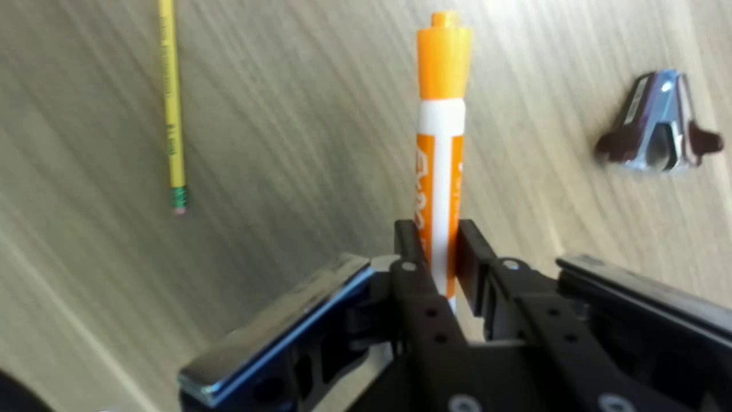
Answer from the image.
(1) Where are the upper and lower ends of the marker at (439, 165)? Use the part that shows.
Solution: (440, 12) and (439, 309)
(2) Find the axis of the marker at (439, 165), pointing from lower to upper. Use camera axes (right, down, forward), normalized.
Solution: [-0.05, -0.96, -0.29]
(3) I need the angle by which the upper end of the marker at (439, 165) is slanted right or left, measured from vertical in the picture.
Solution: 0°
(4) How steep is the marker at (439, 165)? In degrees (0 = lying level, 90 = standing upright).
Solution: 2°
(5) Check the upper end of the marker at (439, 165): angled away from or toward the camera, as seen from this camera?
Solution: toward
